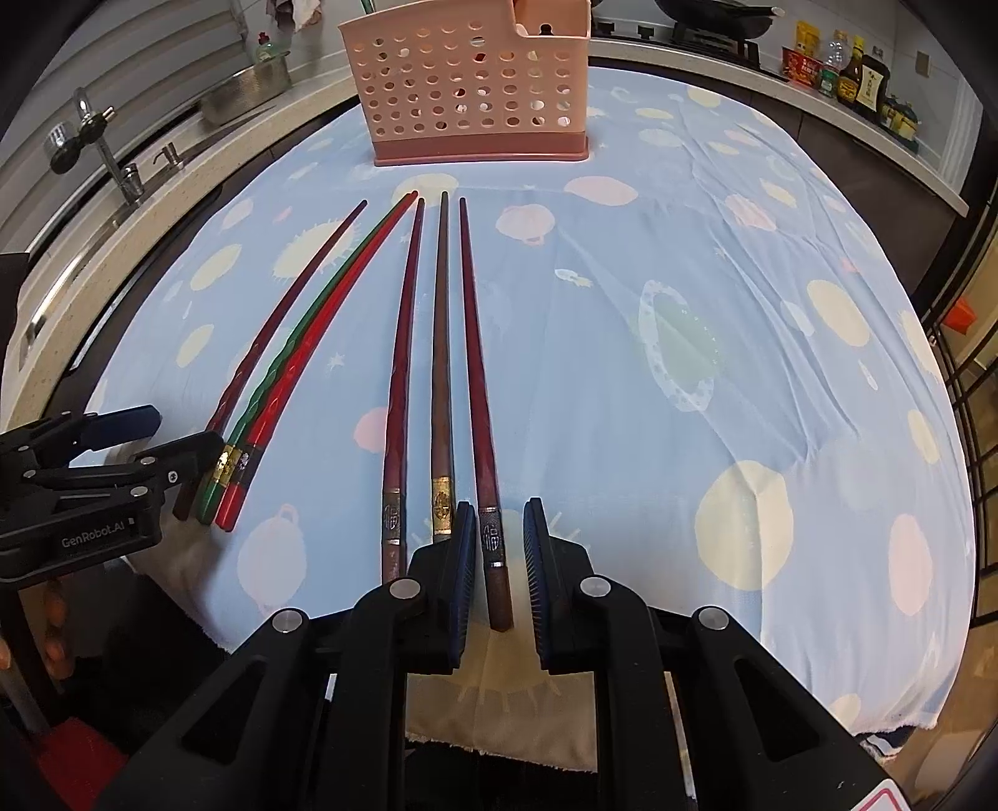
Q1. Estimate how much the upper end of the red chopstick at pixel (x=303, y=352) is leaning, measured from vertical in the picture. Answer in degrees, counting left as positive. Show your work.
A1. Ends: upper (x=416, y=193); lower (x=221, y=529)
Result: -30

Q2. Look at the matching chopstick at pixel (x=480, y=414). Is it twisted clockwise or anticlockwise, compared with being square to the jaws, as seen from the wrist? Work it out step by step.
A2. Ends: upper (x=462, y=198); lower (x=502, y=631)
Axis, lower to upper (right, down, forward): [-0.10, -0.85, 0.52]
Fingers: [0.00, -0.22, 0.98]
Result: anticlockwise

